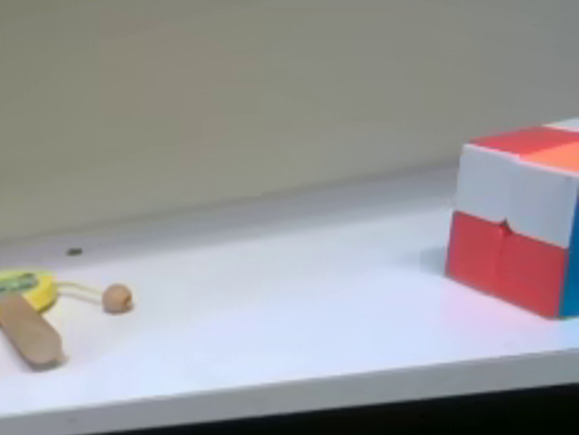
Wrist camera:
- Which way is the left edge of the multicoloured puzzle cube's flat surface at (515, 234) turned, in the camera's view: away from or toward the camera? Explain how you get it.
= Normal (right, down, forward): x=-0.87, y=0.20, z=-0.46
Result: Away from the camera
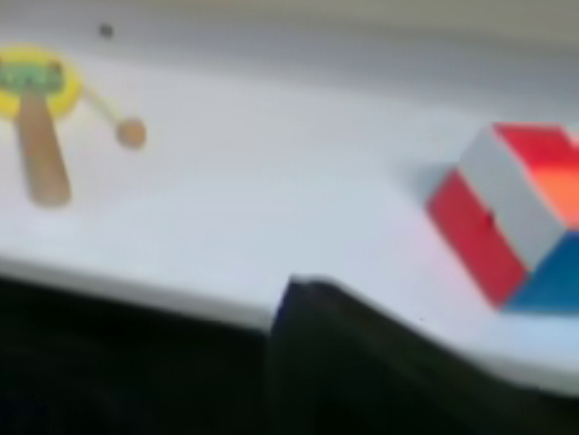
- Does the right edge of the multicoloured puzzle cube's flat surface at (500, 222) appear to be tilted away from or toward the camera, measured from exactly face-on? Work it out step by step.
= Normal (right, down, forward): x=-0.89, y=0.02, z=-0.45
Result: Toward the camera
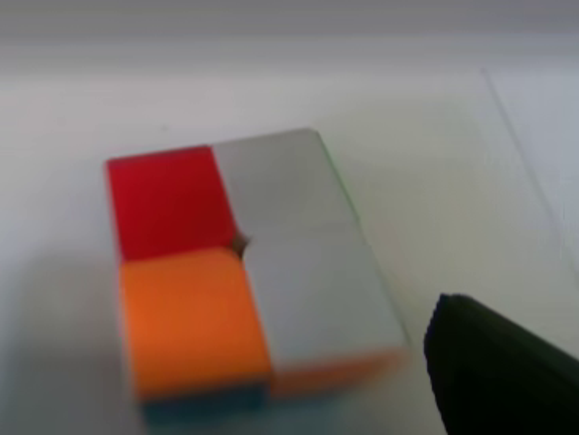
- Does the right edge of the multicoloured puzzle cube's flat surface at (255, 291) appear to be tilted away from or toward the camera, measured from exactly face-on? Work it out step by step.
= Normal (right, down, forward): x=0.23, y=-0.48, z=-0.85
Result: Away from the camera
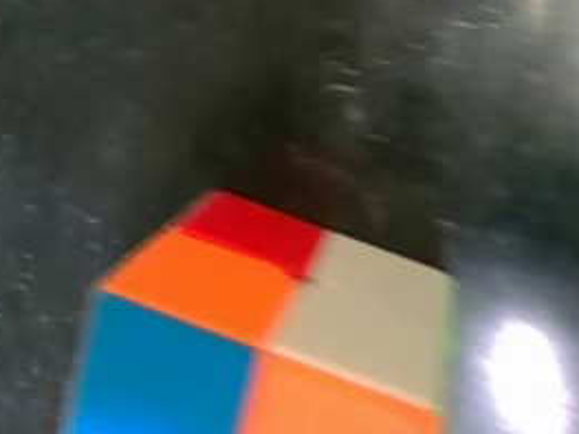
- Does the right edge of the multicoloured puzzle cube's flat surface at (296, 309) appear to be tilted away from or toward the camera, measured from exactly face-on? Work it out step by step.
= Normal (right, down, forward): x=0.24, y=-0.89, z=-0.39
Result: Away from the camera
